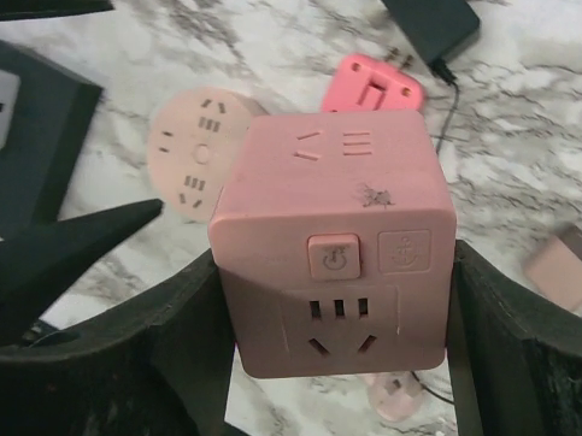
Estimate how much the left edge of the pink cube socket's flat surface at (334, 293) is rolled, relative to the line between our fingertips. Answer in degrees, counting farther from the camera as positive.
-3
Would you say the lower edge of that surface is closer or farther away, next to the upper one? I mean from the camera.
Farther away.
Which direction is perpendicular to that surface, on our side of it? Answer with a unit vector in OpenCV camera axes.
x=-0.09, y=0.52, z=-0.85
